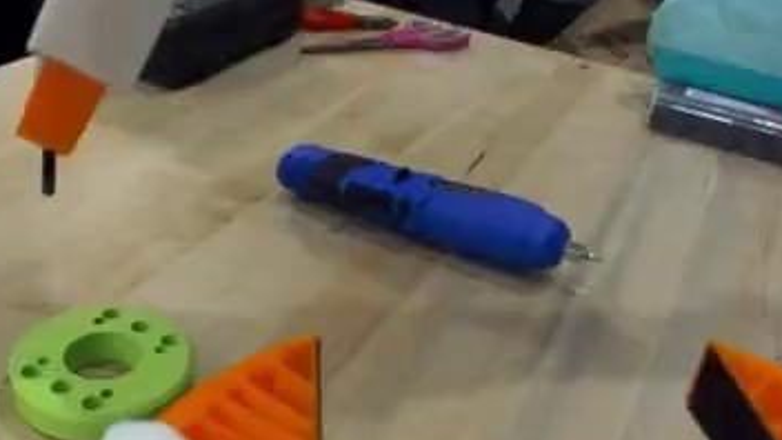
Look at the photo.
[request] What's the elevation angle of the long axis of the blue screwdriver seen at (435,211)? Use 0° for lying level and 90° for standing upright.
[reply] 1°
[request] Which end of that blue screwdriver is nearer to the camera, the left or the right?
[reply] the right end
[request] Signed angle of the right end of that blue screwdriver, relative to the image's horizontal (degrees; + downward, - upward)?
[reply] 18
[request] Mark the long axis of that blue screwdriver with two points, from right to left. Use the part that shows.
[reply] (596,263) and (280,161)
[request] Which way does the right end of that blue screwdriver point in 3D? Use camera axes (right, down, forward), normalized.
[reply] x=0.91, y=0.30, z=-0.30
